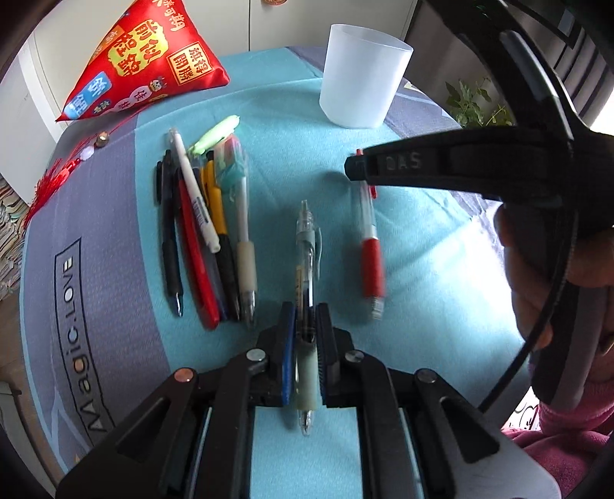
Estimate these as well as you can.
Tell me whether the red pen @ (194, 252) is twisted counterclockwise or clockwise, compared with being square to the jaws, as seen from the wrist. CCW
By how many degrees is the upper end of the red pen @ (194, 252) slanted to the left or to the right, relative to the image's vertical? 13° left
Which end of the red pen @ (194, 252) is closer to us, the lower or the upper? lower
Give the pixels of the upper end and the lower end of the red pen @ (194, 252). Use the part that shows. (181, 174) and (216, 328)
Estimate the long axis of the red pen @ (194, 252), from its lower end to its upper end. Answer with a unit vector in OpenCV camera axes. x=-0.39, y=-0.87, z=0.31
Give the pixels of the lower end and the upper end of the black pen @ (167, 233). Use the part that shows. (180, 316) and (166, 149)
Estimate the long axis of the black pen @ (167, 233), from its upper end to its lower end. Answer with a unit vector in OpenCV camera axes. x=0.36, y=0.86, z=-0.35
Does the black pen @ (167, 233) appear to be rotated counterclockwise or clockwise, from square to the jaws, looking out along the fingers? CCW
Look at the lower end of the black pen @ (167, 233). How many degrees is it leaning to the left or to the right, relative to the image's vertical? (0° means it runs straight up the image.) 5° right
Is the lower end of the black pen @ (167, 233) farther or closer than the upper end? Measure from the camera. closer
